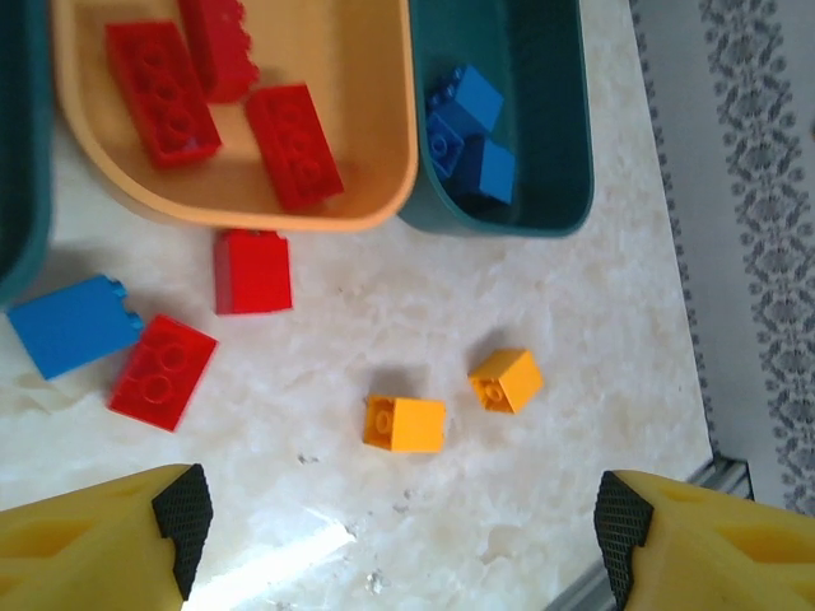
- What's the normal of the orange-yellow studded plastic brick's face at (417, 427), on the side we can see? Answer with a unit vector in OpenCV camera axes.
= [0.59, -0.06, -0.81]
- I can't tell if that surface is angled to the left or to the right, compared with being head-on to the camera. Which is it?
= To the right
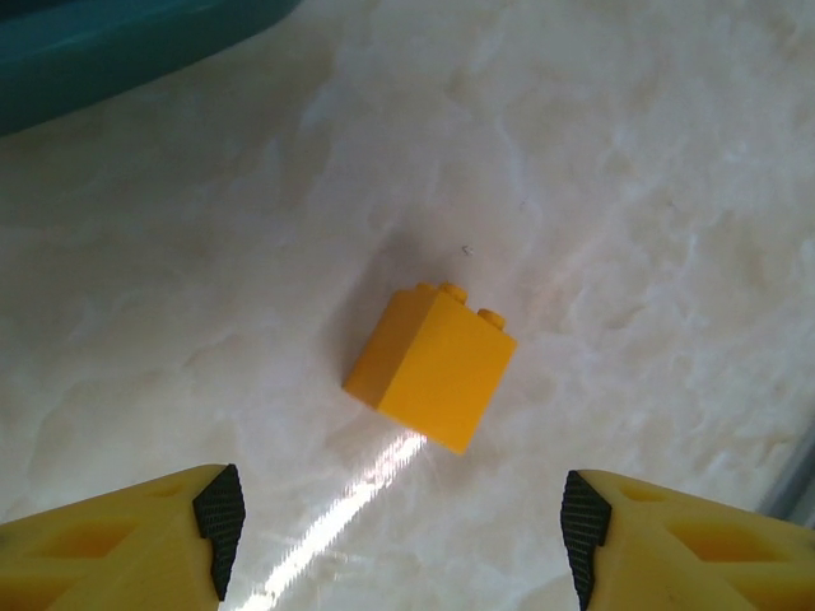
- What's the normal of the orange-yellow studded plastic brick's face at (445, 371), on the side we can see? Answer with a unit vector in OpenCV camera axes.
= [0.40, 0.03, -0.91]
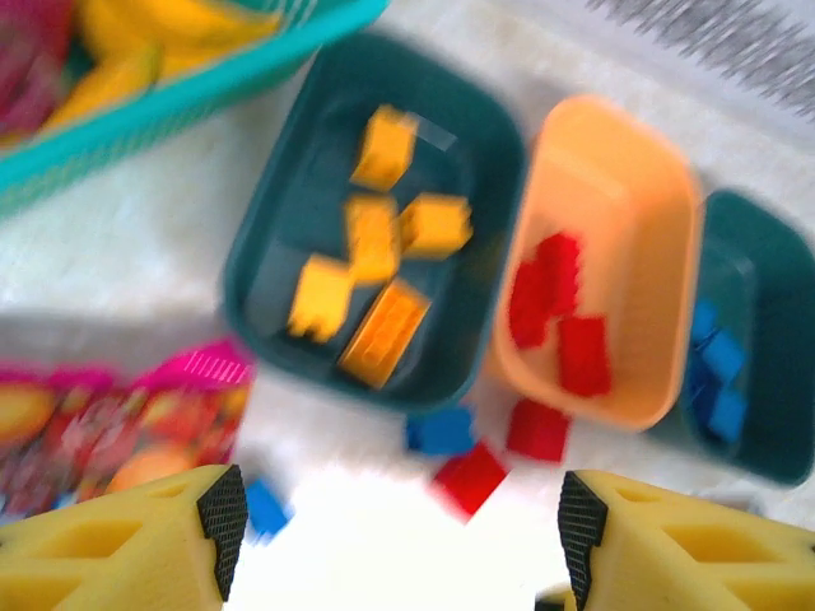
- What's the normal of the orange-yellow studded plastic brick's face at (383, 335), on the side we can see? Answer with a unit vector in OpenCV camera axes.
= [0.37, -0.18, -0.91]
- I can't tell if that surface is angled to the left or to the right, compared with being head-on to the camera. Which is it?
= To the right
